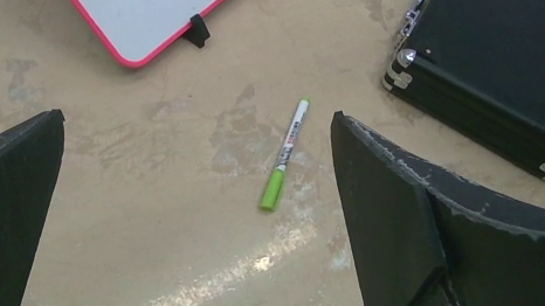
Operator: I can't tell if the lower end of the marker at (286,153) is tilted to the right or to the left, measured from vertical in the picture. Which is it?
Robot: Left.
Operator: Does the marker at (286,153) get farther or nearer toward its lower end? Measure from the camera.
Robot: Nearer.
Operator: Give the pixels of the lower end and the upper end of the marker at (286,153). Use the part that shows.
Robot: (265,211) and (305,98)
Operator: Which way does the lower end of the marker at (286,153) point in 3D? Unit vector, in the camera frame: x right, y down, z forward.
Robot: (-0.30, 0.76, -0.58)
